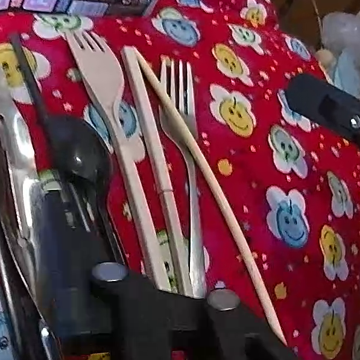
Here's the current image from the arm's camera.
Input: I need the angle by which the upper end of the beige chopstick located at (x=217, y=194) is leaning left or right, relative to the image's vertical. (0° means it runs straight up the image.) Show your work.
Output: Ends: upper (x=132, y=48); lower (x=282, y=346)
Result: left by 27°
